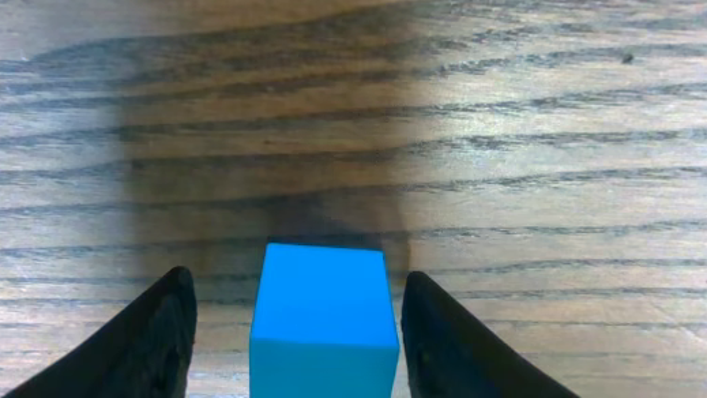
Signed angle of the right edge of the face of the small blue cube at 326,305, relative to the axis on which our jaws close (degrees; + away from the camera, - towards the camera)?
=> 4
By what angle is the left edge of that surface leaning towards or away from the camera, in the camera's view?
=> Towards by 5°
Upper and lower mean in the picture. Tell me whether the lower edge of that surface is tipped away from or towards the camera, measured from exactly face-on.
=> Towards
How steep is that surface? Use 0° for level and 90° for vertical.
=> 88°
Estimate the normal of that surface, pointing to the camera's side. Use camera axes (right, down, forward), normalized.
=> x=0.09, y=-0.84, z=-0.53
